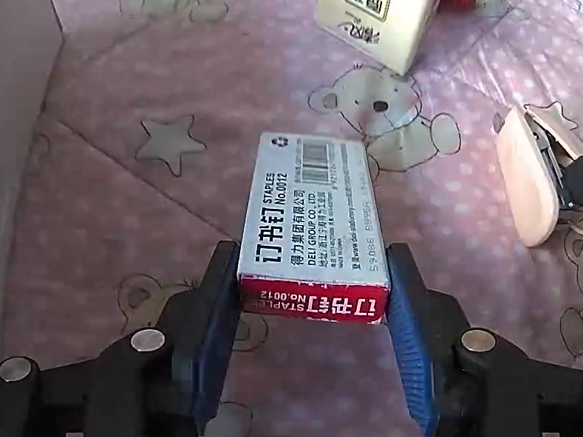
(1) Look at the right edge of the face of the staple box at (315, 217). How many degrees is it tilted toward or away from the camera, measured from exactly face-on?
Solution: away by 5 degrees
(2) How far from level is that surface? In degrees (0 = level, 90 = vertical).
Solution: 27 degrees
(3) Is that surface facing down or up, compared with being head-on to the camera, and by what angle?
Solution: up by 50 degrees
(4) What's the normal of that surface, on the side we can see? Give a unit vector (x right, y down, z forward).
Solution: (0.02, -0.77, -0.64)
